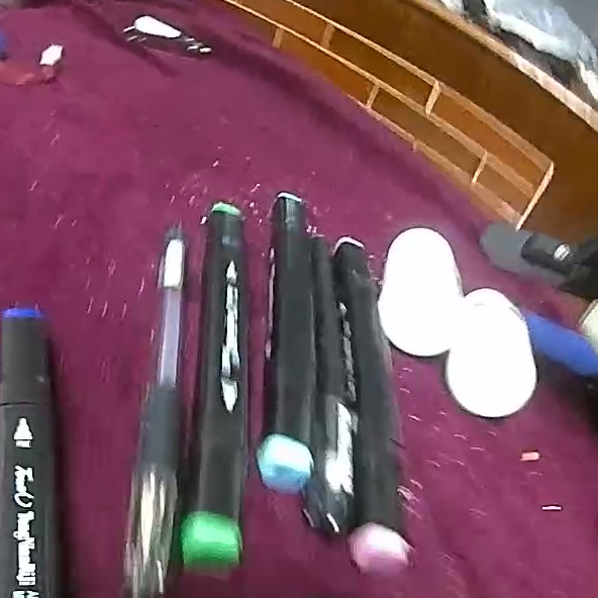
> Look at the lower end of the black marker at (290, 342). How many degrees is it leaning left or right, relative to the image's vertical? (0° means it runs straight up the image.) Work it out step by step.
Ends: lower (282, 492); upper (288, 193)
Result: Left by 1°.
